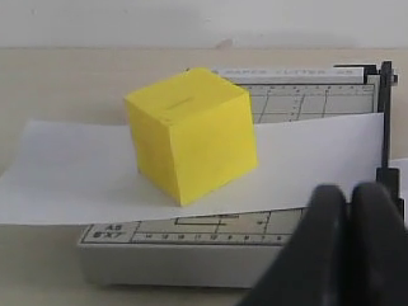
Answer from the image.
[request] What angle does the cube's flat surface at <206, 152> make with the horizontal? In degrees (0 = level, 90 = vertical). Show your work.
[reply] Normal (right, down, forward): (0.53, 0.40, -0.75)
Up: (-0.16, -0.82, -0.54)
Result: 89°
